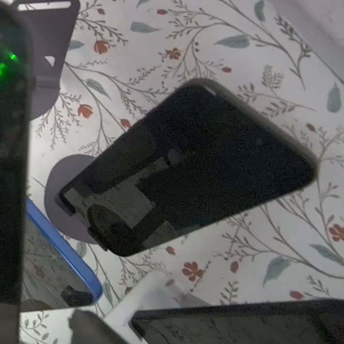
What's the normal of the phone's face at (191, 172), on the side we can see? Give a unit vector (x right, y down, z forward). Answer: [-0.31, 0.54, -0.78]
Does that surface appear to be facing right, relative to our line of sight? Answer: No.
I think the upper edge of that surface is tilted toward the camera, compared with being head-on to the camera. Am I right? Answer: Yes.
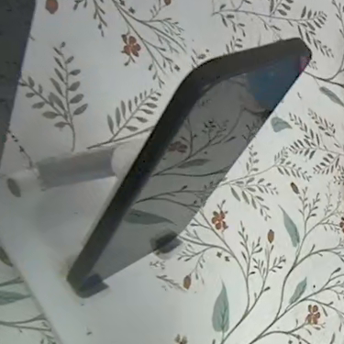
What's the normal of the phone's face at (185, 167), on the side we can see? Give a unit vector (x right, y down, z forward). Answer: [0.61, 0.75, -0.26]
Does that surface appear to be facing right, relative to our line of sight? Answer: Yes.
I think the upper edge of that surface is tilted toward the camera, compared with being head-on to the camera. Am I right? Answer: Yes.
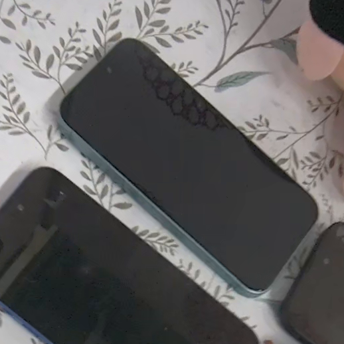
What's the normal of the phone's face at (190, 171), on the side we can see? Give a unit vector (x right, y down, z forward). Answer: [0.32, -0.53, -0.79]
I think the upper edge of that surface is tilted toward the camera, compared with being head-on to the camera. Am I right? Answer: No.
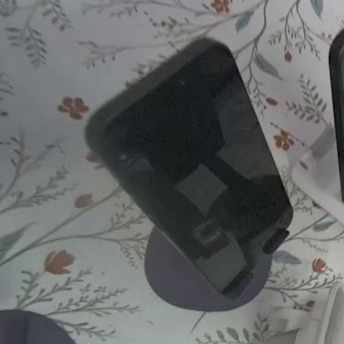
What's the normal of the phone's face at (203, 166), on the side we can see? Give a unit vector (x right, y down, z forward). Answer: [0.64, 0.39, -0.66]
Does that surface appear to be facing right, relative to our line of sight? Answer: Yes.
